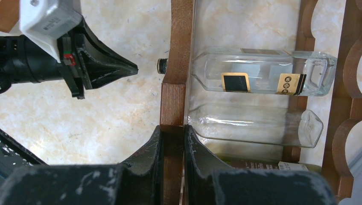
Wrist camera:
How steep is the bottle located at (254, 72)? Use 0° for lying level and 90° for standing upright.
2 deg.

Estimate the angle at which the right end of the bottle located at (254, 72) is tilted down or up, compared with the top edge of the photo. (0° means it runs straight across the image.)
3 deg down.

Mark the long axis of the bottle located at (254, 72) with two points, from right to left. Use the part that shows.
(334, 76) and (191, 68)

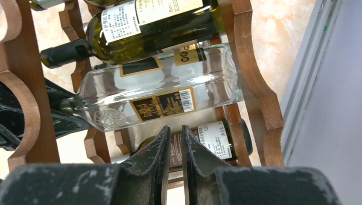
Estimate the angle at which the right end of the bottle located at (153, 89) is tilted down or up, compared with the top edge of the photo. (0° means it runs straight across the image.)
14 deg up.

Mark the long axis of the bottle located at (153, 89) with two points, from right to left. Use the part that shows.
(236, 69) and (62, 112)

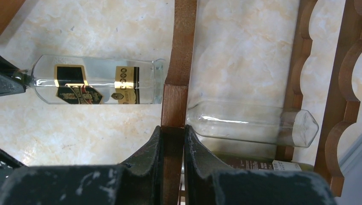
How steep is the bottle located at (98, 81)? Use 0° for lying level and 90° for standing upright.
15 deg.

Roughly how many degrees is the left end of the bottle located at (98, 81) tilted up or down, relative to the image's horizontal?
2 deg up.

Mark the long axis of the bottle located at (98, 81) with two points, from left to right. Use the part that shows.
(11, 79) and (164, 83)

